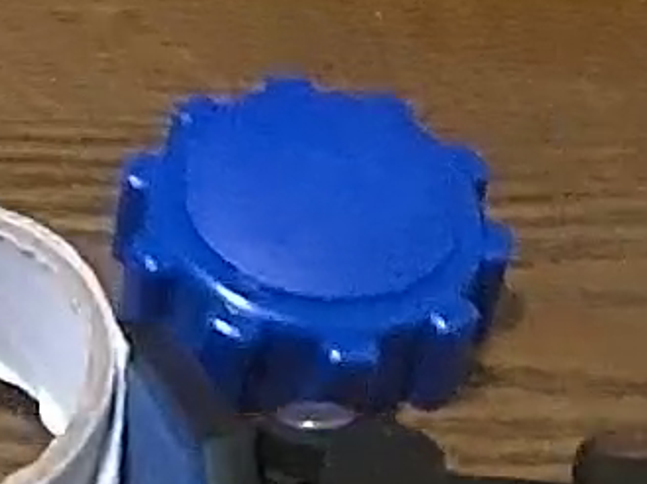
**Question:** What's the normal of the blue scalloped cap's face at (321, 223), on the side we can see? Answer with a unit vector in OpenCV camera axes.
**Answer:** (0.16, -0.68, -0.71)

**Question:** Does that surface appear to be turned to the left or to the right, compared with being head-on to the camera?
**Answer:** right

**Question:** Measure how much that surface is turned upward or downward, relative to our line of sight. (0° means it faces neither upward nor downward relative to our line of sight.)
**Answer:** up by 45°

